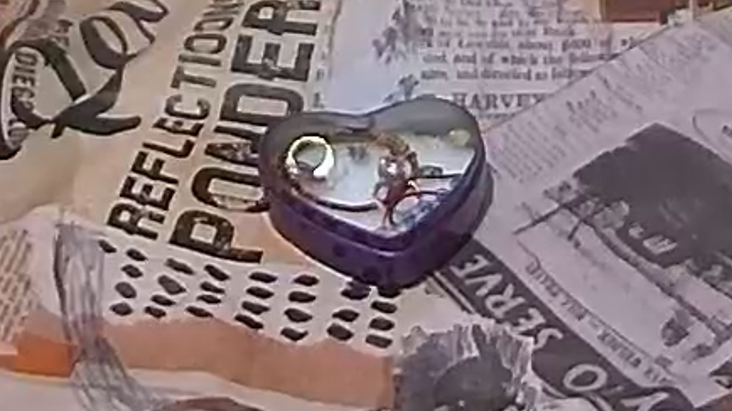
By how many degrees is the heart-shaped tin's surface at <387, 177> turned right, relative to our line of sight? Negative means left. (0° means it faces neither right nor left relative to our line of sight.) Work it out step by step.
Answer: Normal (right, down, forward): x=-0.06, y=-0.70, z=-0.71
Result: -4
